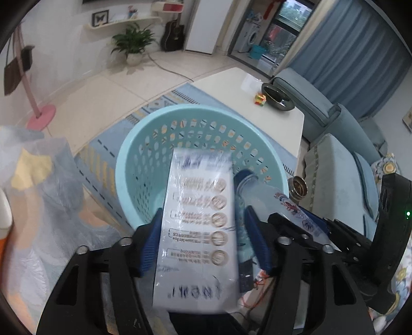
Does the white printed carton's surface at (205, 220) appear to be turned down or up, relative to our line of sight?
Up
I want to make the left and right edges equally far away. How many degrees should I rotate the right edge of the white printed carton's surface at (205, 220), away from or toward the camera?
Turn it toward the camera by 6 degrees
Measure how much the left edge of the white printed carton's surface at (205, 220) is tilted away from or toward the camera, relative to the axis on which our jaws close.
Toward by 5 degrees
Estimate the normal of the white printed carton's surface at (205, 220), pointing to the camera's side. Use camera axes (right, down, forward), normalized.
(0.10, -0.56, -0.82)
